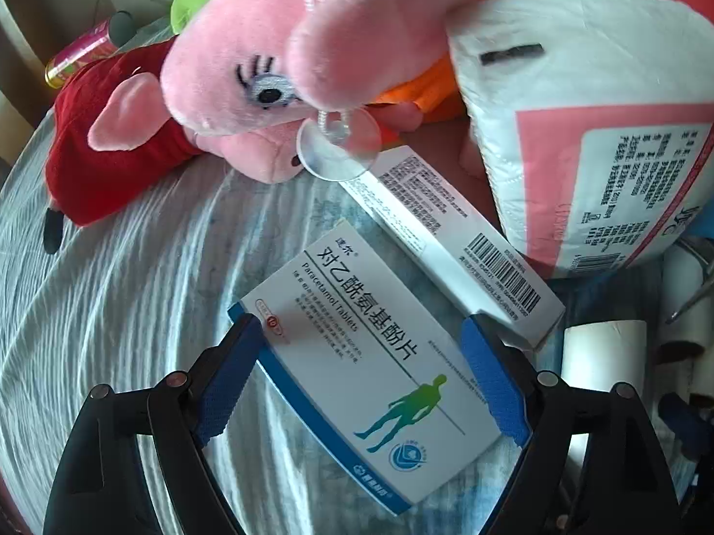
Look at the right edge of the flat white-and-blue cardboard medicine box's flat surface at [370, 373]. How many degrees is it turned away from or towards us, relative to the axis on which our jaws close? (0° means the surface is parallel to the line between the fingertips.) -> 2 degrees towards us
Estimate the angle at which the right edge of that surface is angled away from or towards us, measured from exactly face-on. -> 0 degrees
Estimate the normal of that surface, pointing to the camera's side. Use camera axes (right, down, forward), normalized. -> x=-0.05, y=-0.27, z=-0.96
